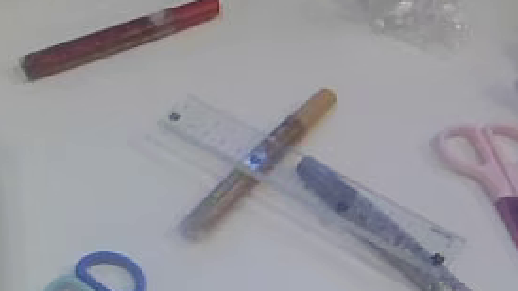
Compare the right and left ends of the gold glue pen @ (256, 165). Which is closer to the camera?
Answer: Left
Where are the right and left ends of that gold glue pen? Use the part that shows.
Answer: (331, 91) and (185, 236)
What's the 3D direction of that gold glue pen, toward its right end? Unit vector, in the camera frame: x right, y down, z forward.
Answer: [0.55, -0.54, 0.63]
